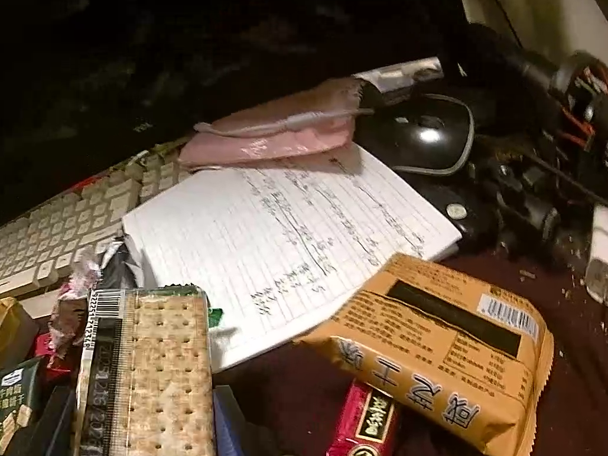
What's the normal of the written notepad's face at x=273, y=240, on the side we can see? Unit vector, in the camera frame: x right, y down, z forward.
x=-0.21, y=-0.63, z=-0.75
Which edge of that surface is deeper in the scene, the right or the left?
The left edge.
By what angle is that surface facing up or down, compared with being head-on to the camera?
39° up.
